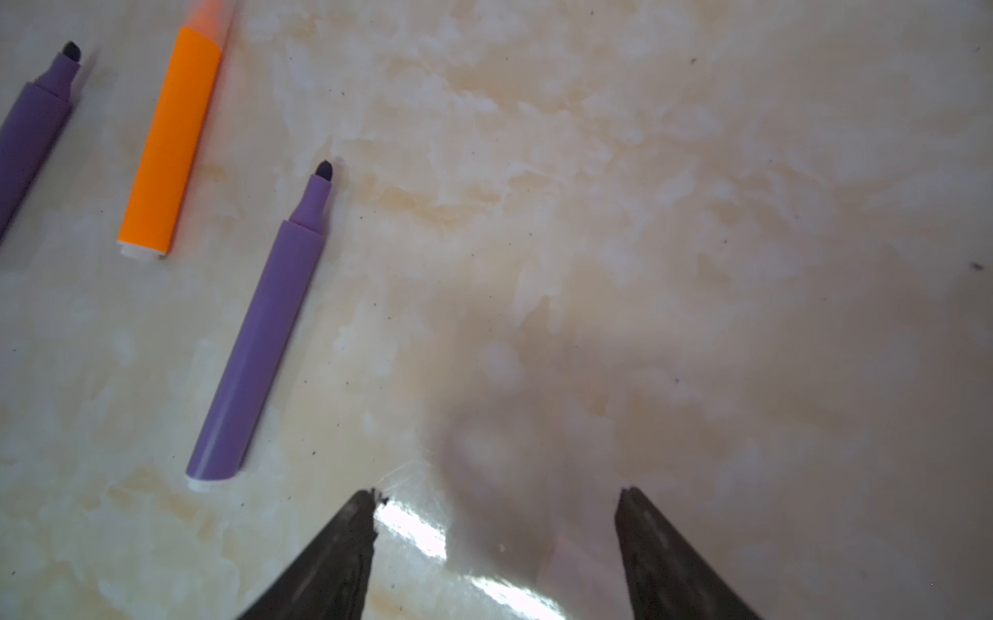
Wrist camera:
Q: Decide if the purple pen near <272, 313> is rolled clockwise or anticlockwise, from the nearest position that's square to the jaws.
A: Clockwise
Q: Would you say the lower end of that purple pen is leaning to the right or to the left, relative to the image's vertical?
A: To the left
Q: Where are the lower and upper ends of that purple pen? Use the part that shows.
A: <204, 491> and <329, 163>
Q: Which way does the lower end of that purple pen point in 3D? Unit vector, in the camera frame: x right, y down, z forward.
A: [-0.34, 0.94, -0.06]
